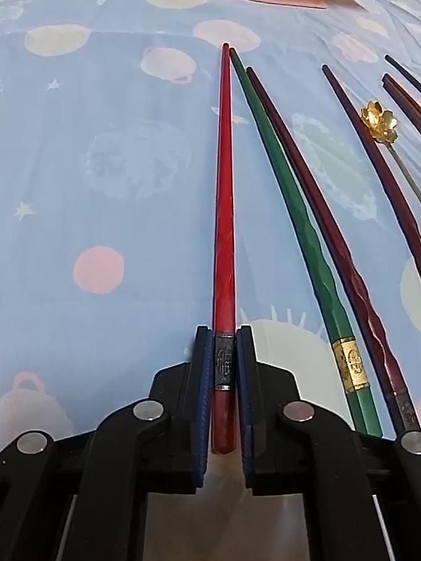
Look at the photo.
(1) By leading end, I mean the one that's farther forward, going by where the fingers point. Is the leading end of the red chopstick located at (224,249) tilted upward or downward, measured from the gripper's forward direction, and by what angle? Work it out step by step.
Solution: Ends: upper (225,44); lower (224,453)
Axis, lower to upper (right, down, forward): x=0.02, y=-0.88, z=0.48
Fingers: x=0.02, y=-0.37, z=0.93
Result: Upward by 40 deg
